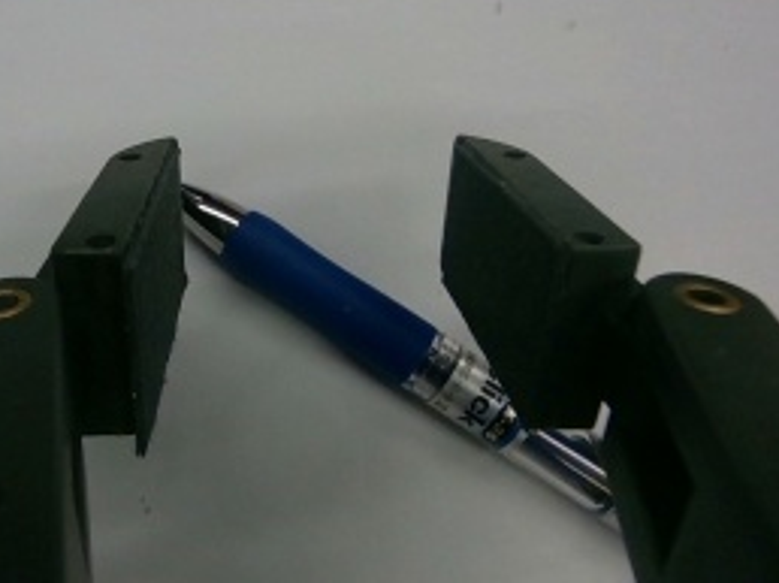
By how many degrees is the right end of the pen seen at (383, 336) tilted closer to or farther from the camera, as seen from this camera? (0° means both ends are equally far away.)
4 degrees farther.
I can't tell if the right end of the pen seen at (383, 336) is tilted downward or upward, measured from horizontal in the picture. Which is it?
Down.
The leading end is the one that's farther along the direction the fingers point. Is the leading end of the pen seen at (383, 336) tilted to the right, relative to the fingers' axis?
No.
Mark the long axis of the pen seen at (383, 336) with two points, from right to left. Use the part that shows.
(625, 507) and (179, 193)
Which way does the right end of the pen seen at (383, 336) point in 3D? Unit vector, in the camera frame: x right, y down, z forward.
x=0.82, y=0.57, z=0.03
